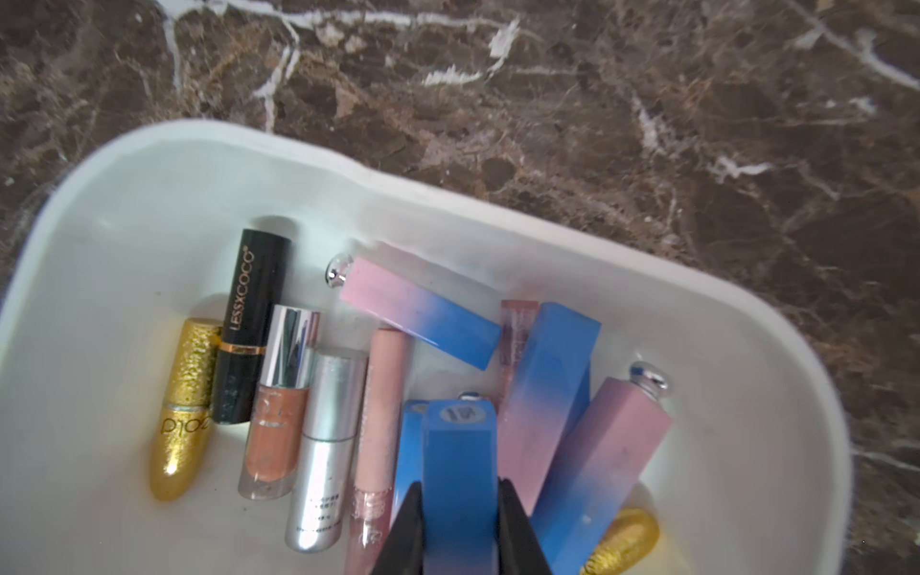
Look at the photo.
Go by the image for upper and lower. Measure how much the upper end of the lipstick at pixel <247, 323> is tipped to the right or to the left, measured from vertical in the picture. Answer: to the right by 13 degrees
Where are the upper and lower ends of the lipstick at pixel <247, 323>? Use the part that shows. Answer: <267, 232> and <225, 423>
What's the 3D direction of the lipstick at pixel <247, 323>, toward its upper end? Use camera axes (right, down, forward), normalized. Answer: [0.20, -0.98, 0.05]
